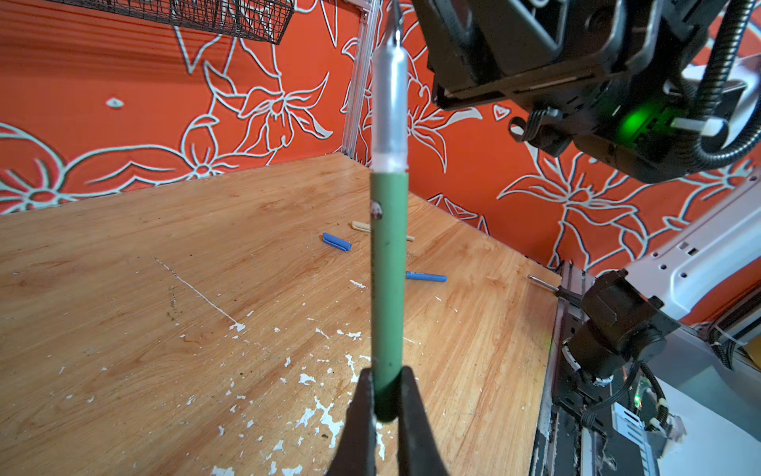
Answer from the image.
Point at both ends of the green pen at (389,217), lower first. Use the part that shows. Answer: (384,421) and (395,0)
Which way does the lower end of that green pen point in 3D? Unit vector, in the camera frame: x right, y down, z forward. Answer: (-0.02, 0.99, 0.16)
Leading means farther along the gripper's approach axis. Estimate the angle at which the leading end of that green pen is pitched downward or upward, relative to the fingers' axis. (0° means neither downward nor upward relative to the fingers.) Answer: 71° upward
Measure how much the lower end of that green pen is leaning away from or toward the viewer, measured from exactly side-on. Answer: 8° away from the viewer
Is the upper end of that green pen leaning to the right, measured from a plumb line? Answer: no
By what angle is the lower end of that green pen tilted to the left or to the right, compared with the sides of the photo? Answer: 1° to the left
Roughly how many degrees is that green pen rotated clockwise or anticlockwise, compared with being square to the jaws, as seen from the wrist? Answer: 2° clockwise
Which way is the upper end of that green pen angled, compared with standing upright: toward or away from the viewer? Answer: away from the viewer
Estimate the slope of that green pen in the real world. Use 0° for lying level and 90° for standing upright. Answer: 62°
